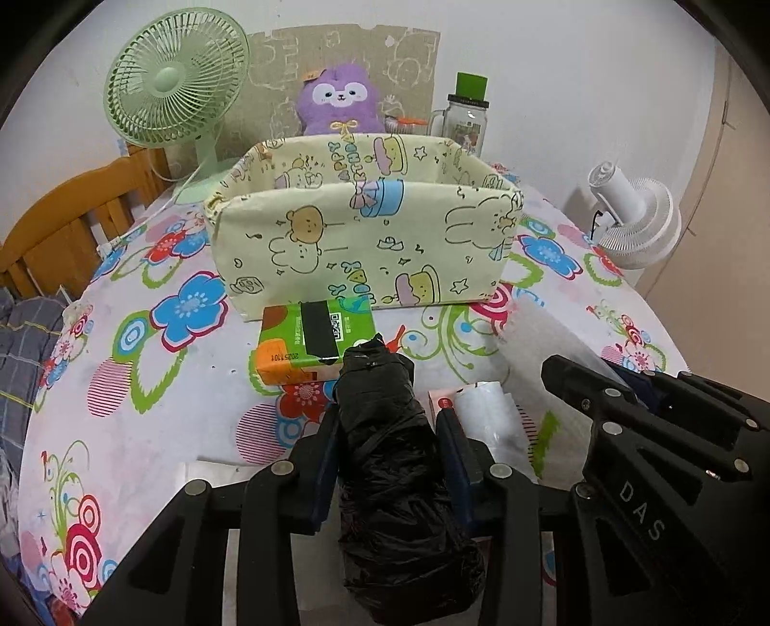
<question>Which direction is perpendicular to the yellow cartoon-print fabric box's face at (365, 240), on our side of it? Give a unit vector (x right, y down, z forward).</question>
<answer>(0.18, 0.71, -0.68)</answer>
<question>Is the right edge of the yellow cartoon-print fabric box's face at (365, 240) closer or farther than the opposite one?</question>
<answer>Farther</answer>
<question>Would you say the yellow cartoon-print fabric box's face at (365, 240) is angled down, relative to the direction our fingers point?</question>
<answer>Yes</answer>
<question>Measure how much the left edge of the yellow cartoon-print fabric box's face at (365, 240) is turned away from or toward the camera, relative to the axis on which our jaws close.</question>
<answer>10° toward</answer>
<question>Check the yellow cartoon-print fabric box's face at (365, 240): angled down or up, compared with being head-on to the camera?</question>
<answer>Down</answer>
